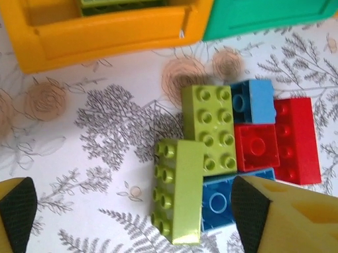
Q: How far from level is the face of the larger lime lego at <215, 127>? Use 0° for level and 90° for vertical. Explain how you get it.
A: Normal (right, down, forward): x=0.34, y=-0.02, z=-0.94
Up: x=0.38, y=-0.01, z=-0.92
Result: 3 degrees
